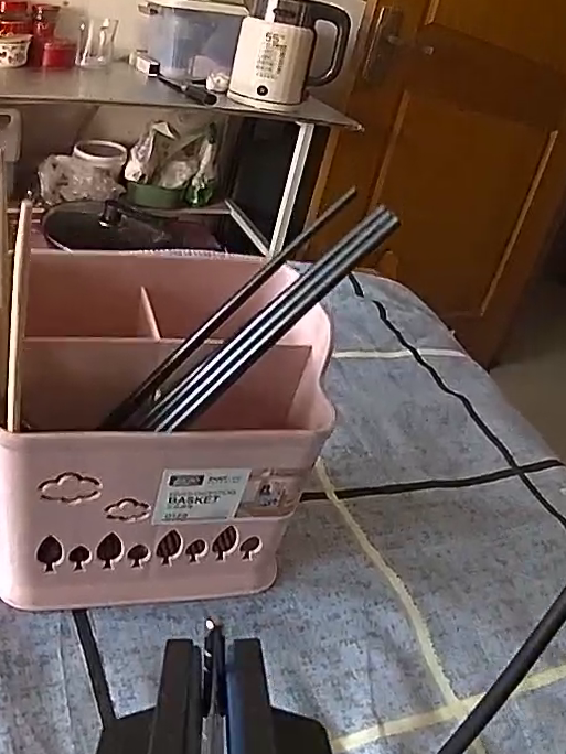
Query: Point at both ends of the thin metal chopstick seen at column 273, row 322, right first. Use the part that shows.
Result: column 393, row 214 and column 154, row 434
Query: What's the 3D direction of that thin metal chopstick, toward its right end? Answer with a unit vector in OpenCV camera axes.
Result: [0.71, -0.63, -0.32]
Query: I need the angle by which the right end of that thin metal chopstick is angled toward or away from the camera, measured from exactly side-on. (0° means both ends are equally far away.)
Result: 17 degrees toward the camera.
